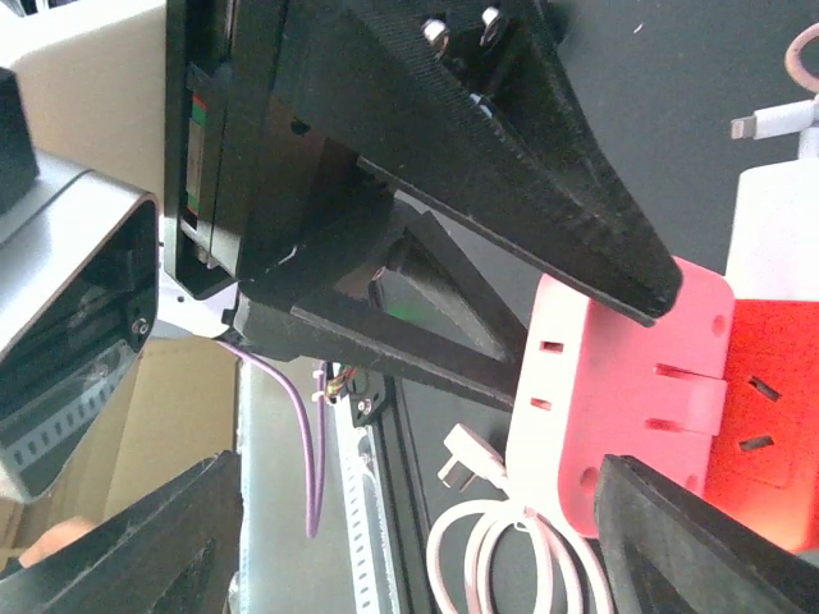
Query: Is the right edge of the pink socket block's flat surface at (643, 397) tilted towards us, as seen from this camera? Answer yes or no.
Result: No
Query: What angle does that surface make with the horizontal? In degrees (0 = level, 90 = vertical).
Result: 86°
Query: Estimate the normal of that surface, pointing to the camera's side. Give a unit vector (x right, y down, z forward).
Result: [0.43, 0.04, -0.90]
